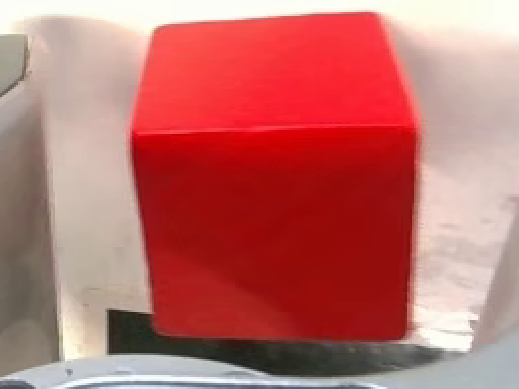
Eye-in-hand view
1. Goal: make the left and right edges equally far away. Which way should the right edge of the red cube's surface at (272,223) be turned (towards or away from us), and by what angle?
Turn it towards us by 1 deg
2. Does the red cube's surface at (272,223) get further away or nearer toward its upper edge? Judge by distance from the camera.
Nearer
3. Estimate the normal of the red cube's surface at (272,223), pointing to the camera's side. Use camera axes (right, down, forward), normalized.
[0.00, 0.52, -0.85]
